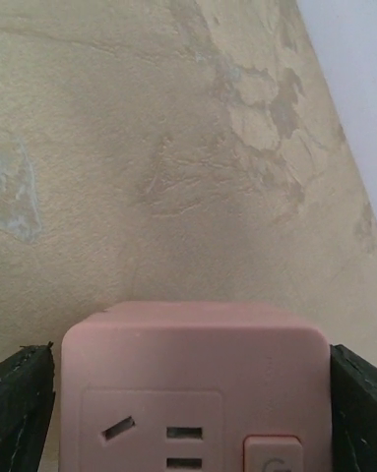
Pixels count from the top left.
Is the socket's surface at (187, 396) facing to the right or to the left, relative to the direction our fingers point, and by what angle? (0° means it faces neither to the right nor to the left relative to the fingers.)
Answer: 2° to the right
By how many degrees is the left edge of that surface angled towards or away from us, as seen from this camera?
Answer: 2° towards us
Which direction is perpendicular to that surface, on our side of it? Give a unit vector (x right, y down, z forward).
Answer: [0.03, -0.10, -0.99]
